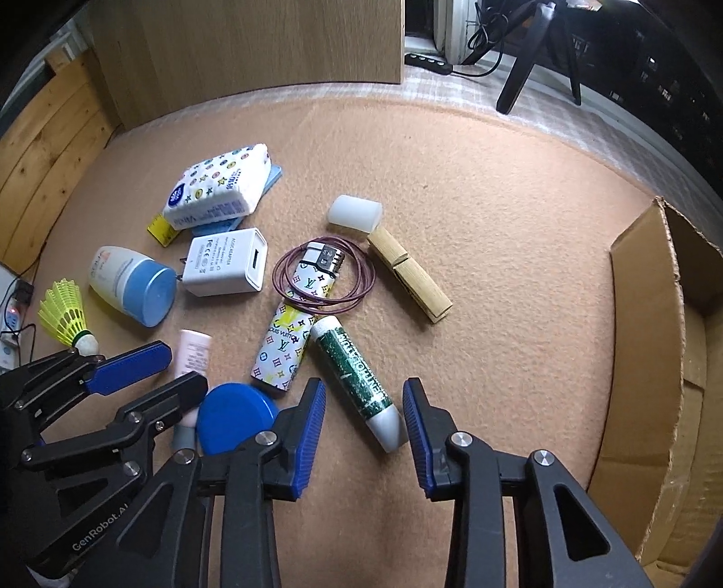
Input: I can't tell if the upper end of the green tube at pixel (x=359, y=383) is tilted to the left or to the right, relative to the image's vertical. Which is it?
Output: left
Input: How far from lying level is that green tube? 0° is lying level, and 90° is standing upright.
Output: 1 deg
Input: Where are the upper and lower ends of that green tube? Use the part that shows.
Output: (x=319, y=318) and (x=401, y=447)
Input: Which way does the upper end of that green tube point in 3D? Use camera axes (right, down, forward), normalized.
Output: [-0.53, -0.77, 0.36]
